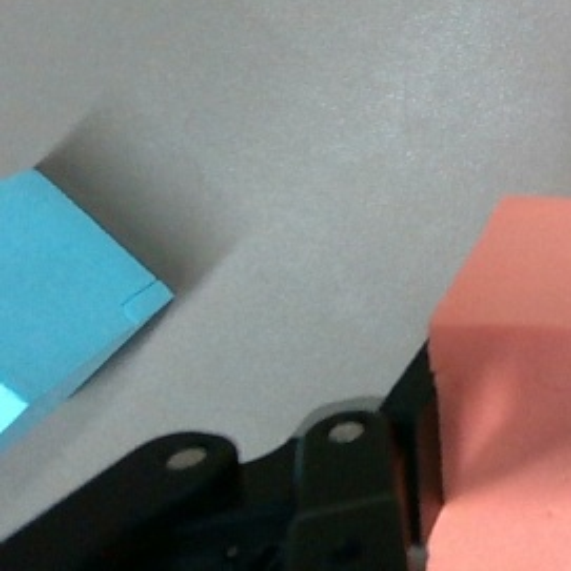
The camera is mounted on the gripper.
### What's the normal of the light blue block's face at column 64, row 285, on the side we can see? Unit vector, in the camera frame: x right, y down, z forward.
(0.58, -0.58, -0.57)

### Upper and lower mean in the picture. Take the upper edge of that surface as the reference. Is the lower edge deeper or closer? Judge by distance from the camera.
Closer

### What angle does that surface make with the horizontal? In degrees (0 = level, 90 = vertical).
89 degrees

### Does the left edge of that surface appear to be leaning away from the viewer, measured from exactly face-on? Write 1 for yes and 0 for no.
0

